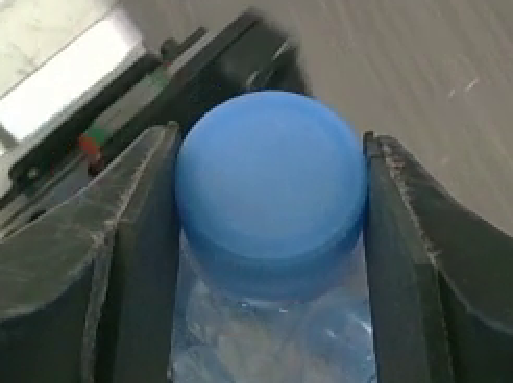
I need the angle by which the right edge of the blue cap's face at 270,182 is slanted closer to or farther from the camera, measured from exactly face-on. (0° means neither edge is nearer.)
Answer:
closer by 2 degrees
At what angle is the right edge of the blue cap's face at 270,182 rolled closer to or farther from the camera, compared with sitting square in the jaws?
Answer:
closer by 1 degree
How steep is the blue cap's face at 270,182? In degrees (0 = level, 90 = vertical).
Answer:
4 degrees
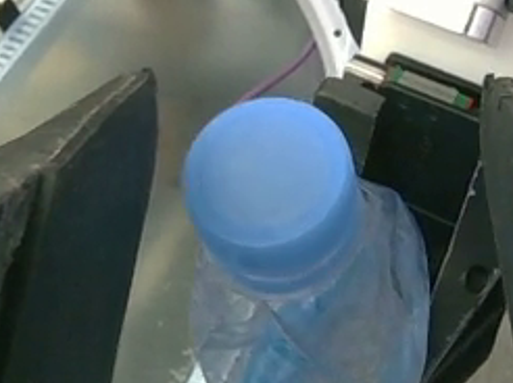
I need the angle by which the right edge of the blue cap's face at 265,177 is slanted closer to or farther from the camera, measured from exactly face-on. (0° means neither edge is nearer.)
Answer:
closer by 5 degrees
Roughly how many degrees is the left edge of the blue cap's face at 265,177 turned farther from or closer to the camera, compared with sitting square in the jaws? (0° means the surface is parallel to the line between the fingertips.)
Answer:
farther by 1 degree
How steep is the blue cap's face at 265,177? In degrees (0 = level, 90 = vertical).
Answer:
9 degrees
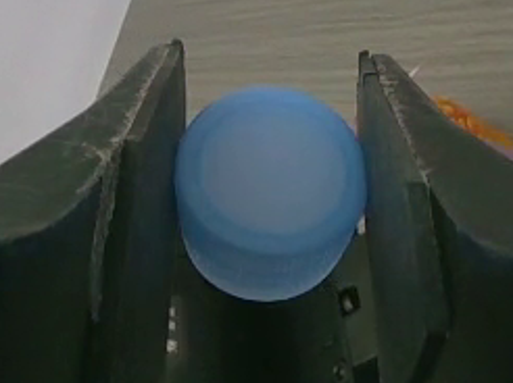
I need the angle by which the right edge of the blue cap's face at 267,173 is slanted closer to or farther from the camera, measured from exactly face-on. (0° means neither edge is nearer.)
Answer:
farther by 6 degrees
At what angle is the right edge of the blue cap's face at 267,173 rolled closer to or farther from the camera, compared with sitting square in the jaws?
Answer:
farther by 6 degrees
